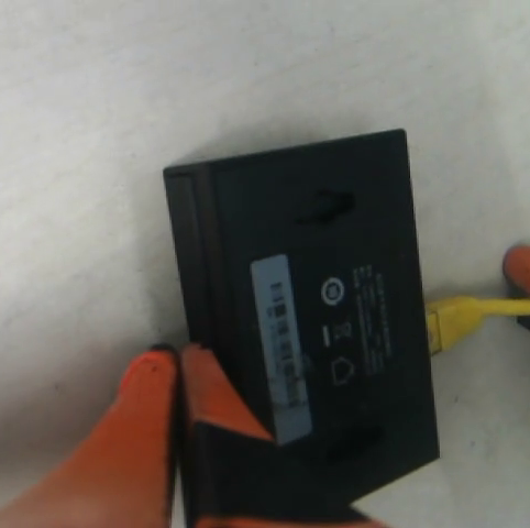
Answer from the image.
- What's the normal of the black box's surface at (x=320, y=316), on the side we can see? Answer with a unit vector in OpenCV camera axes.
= [0.54, 0.09, -0.84]
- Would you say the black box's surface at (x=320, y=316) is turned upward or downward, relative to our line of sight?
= down
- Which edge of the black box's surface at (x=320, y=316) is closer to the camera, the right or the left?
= left
